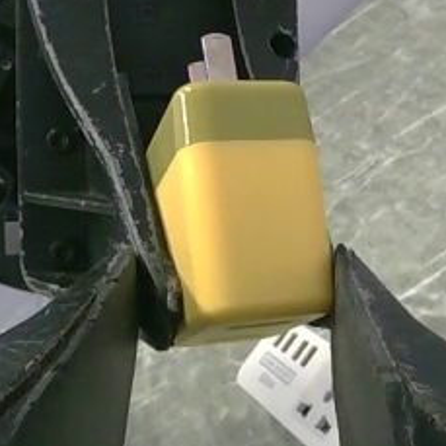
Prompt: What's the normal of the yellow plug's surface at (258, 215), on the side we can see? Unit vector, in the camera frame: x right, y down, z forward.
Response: (0.18, -0.11, -0.98)

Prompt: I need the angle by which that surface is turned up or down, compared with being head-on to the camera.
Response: up by 7 degrees

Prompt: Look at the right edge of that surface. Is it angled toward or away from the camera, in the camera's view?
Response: away

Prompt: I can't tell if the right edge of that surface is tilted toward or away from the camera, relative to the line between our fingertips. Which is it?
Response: away

